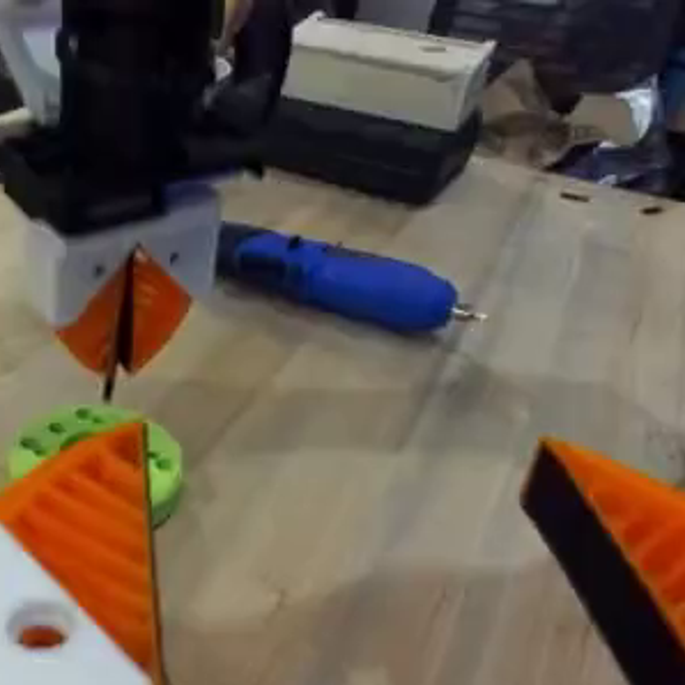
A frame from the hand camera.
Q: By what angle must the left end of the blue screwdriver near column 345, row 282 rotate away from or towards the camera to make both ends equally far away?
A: Turn it 14 deg towards the camera
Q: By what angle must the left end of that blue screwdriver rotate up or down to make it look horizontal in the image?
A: Turn it 16 deg down
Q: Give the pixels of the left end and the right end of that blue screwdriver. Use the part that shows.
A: column 216, row 246 and column 482, row 321
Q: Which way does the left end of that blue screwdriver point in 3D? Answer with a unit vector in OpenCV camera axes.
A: (-0.93, -0.31, 0.21)
